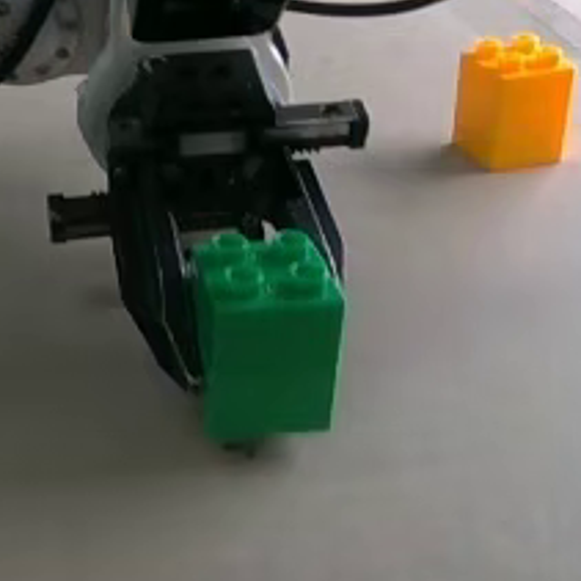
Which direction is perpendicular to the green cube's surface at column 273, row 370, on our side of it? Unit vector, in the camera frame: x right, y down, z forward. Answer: x=0.16, y=0.55, z=-0.82
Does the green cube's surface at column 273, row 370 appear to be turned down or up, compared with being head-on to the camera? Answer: Down.
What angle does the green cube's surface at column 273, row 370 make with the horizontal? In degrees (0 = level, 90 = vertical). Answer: 87°.
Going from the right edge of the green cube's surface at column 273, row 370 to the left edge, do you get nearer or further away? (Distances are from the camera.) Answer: Nearer.
